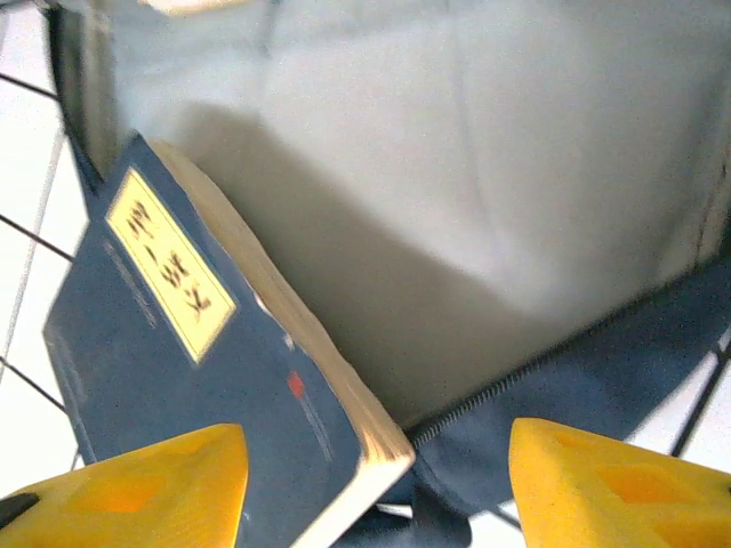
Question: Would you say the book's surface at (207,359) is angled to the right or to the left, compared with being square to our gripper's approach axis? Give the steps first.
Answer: Normal (right, down, forward): [-0.53, -0.04, -0.85]
Fingers: [0.00, -0.44, 0.90]
Result: To the left

